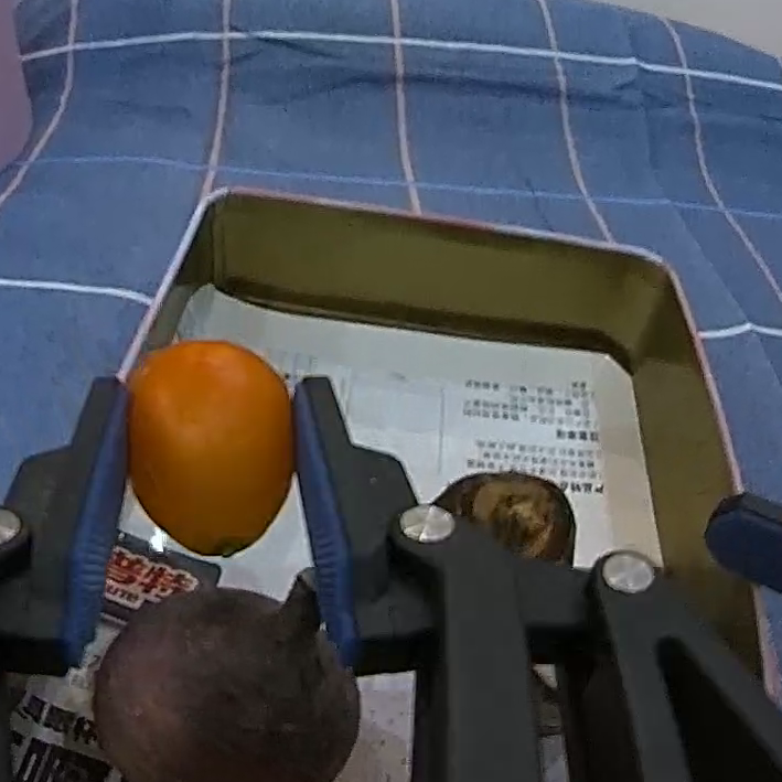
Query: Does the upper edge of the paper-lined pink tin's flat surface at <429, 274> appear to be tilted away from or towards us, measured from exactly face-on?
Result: Towards
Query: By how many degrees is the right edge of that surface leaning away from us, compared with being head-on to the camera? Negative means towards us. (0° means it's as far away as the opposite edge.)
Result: -2
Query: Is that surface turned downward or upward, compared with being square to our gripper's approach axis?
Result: Down
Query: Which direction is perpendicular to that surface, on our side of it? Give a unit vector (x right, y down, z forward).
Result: (-0.09, 0.77, -0.63)
